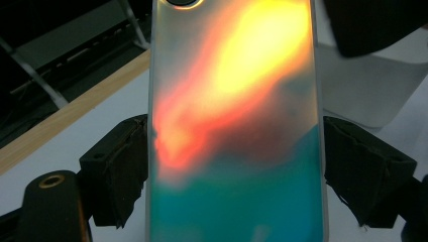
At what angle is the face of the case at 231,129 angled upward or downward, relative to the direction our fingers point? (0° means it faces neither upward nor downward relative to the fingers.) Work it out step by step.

Normal (right, down, forward): x=-0.03, y=-0.04, z=-1.00
Fingers: x=0.00, y=-0.30, z=0.95
Result: 20° upward

